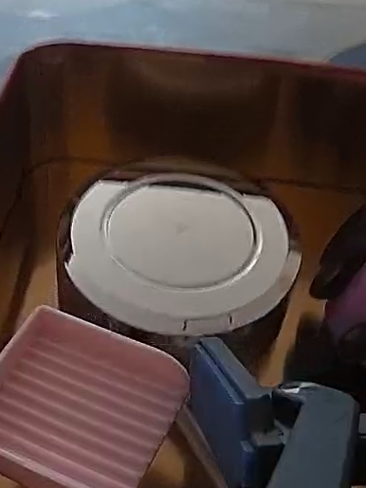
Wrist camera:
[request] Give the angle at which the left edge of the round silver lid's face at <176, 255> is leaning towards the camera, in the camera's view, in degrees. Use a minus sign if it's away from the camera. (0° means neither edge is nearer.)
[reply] 2
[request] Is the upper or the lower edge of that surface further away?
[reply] Upper.
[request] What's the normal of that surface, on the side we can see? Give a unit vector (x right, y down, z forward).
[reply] x=0.03, y=-0.68, z=-0.73
